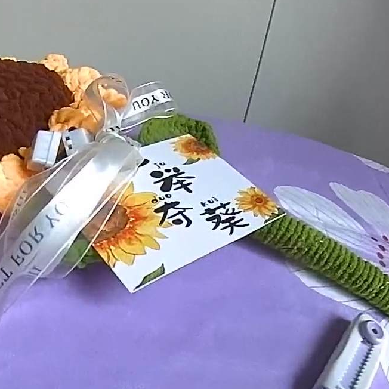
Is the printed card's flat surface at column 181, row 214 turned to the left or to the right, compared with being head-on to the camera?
To the right.

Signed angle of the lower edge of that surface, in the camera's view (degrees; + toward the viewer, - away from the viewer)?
45

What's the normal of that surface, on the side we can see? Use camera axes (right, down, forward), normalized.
[0.22, -0.74, -0.64]

